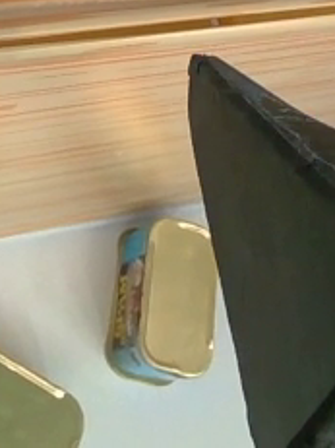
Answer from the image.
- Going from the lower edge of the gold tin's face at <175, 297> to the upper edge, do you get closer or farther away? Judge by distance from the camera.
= farther away
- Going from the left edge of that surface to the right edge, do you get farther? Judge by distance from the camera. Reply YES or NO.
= YES
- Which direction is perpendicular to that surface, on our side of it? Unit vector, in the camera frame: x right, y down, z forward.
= [0.41, -0.24, -0.88]
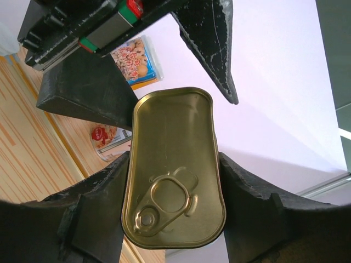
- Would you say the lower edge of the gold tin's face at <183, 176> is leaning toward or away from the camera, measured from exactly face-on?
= toward
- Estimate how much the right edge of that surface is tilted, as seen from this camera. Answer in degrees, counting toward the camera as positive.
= 5
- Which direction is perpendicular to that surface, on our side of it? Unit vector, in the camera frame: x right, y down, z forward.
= [-0.12, -0.53, -0.84]
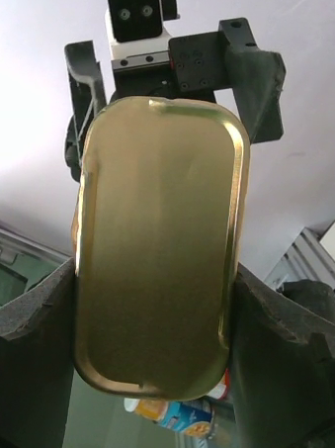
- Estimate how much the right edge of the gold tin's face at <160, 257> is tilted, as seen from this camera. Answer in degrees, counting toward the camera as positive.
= 0
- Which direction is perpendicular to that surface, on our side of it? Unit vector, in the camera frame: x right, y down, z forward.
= [0.02, 0.05, -1.00]
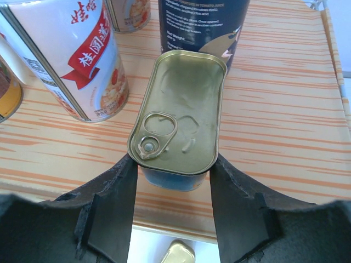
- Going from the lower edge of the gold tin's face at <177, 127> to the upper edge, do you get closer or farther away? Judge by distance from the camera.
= farther away
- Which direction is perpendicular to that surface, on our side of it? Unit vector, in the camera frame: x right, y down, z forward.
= [0.01, -0.46, -0.89]
